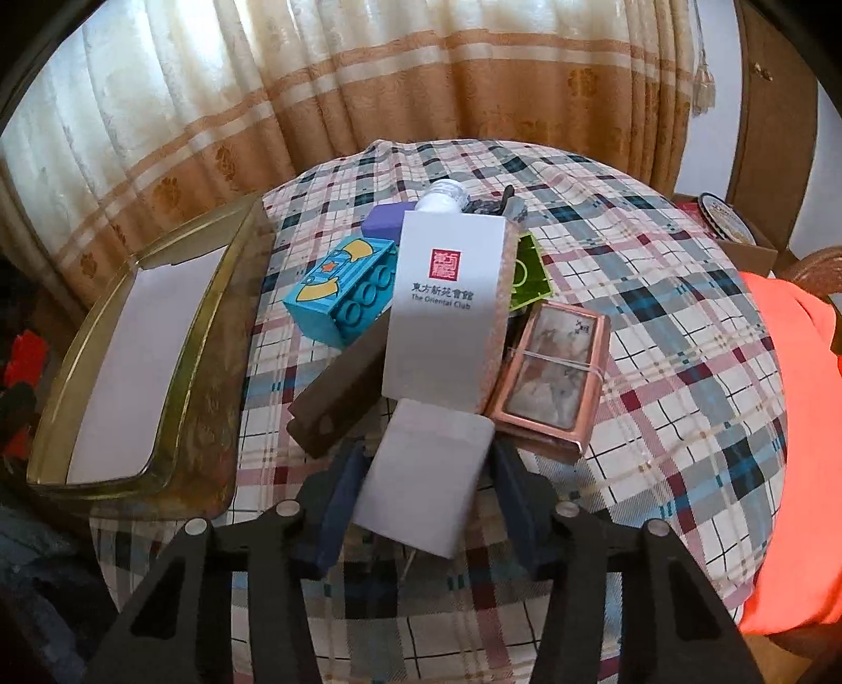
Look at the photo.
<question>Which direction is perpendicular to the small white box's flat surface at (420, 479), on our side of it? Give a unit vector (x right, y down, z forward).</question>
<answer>[-0.14, -0.58, -0.80]</answer>
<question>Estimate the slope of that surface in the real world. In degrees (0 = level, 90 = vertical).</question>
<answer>6°.</answer>
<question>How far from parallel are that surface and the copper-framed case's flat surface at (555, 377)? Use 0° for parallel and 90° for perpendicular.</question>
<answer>5°.</answer>
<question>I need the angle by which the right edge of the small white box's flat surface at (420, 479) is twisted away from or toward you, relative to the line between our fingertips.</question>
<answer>8° toward.</answer>
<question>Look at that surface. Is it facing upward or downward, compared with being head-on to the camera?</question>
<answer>Up.</answer>
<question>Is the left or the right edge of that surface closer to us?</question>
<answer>Right.</answer>
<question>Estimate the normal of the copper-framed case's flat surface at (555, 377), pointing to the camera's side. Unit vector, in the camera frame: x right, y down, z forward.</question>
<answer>[-0.21, -0.62, -0.75]</answer>
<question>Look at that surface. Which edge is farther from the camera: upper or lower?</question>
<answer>Upper.</answer>
